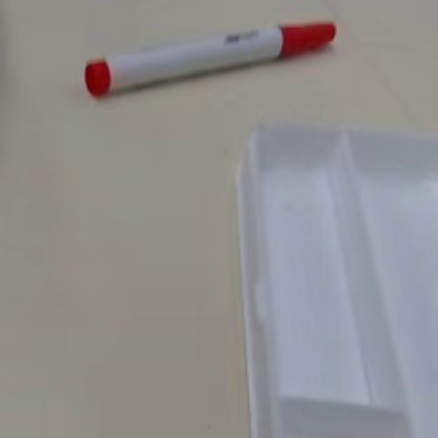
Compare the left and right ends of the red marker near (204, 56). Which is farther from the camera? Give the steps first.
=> Ends: right (335, 32); left (85, 78)
Axis, left to right (right, down, forward): [0.83, -0.18, 0.52]
Result: The right end
